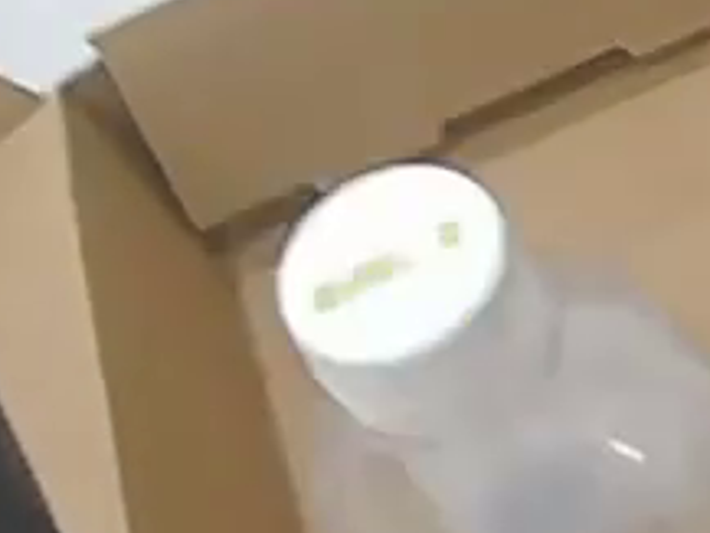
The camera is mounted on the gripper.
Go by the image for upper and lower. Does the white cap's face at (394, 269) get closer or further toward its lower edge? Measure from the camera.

closer

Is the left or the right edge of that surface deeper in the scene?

left

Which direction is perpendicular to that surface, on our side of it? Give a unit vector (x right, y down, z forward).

x=-0.33, y=-0.49, z=-0.81

